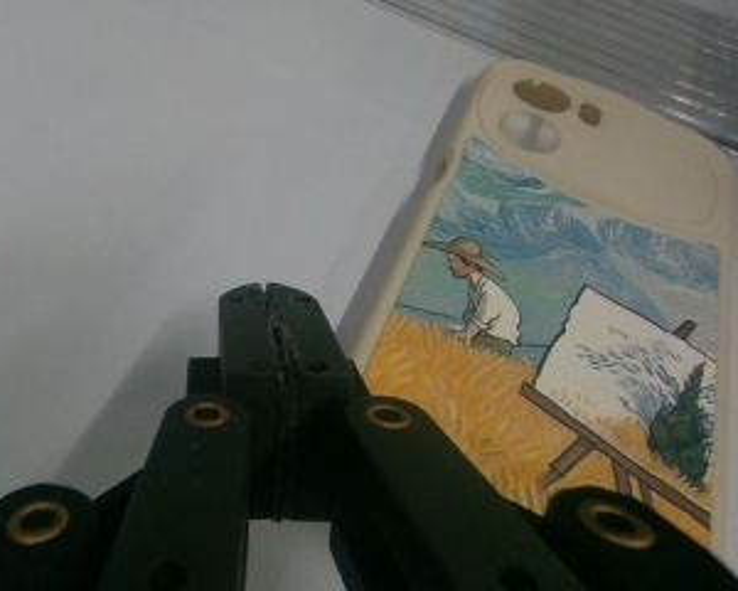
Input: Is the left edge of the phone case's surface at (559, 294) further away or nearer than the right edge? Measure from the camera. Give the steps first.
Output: Normal (right, down, forward): (0.35, -0.52, -0.78)
Result: Nearer
